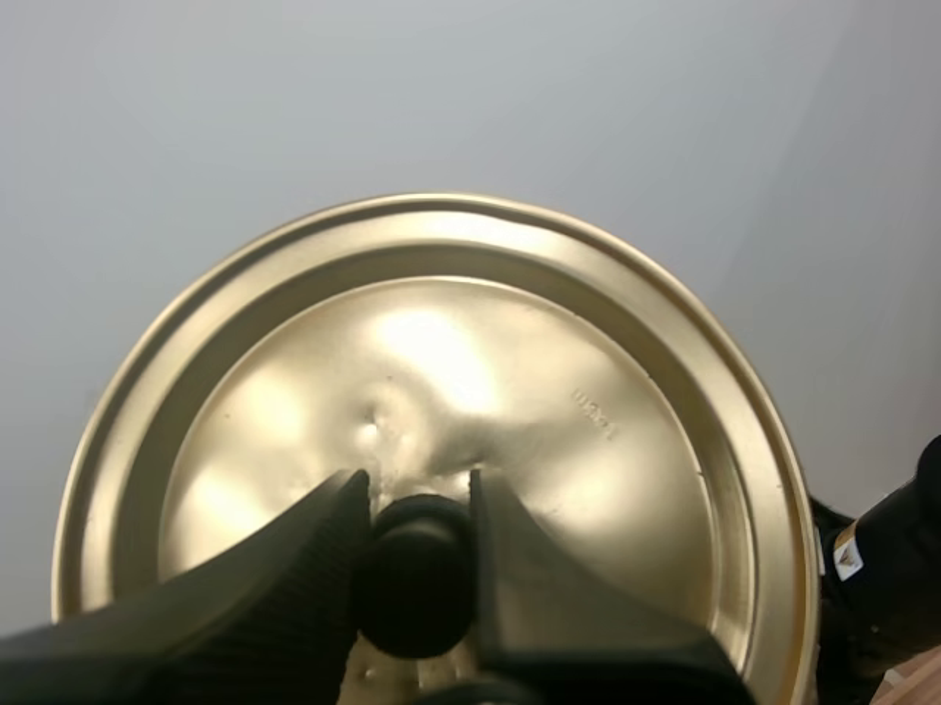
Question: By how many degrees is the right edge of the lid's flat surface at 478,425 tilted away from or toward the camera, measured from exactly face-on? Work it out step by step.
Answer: Normal (right, down, forward): (-0.06, -0.16, -0.98)
Result: 3 degrees toward the camera

